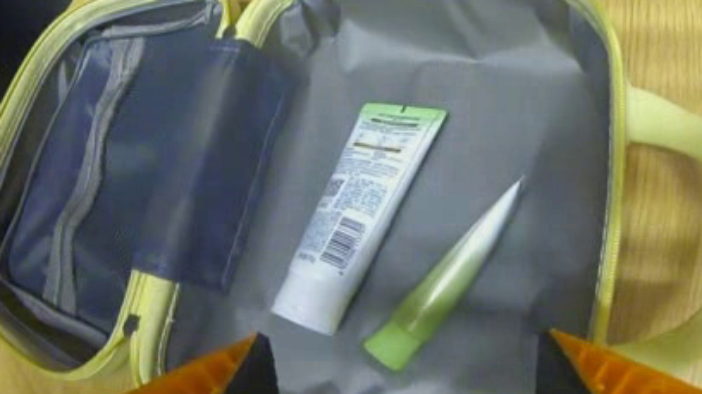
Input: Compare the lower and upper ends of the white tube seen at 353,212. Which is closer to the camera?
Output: Lower
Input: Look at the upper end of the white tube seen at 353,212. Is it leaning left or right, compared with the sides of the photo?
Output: Right
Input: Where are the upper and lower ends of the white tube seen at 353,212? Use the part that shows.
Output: 404,96 and 303,327
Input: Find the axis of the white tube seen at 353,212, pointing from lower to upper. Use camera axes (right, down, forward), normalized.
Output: x=0.35, y=-0.89, z=0.30
